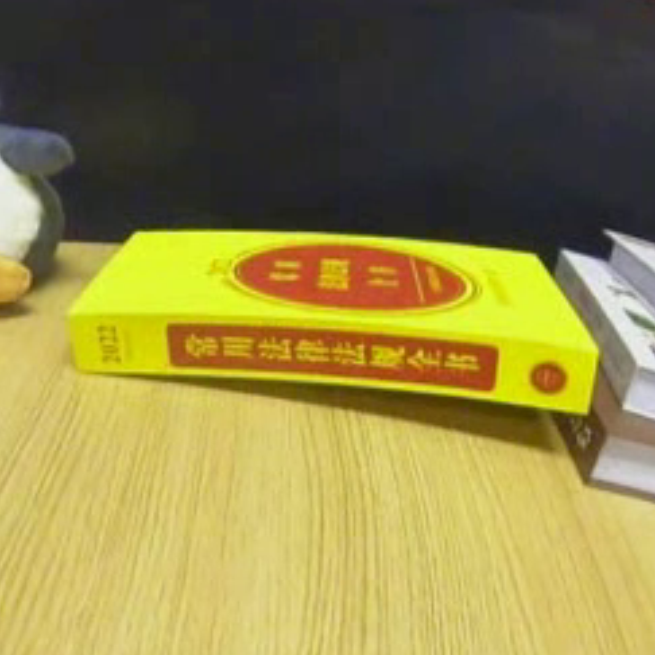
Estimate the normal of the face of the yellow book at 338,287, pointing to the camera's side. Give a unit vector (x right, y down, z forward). x=0.02, y=-0.92, z=-0.39
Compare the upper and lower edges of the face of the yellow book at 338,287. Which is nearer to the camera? Lower
